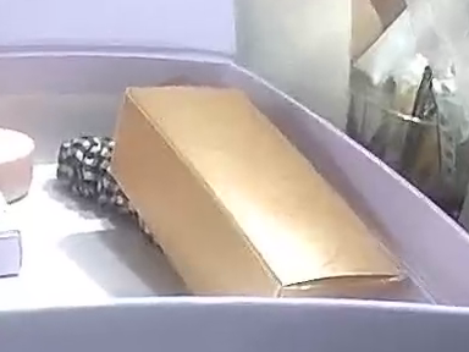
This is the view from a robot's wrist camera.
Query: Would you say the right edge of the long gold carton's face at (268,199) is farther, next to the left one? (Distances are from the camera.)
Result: yes
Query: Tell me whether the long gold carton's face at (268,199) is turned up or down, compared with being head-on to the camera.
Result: up
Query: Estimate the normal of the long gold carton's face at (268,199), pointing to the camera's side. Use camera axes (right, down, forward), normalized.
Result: (0.26, -0.81, -0.54)
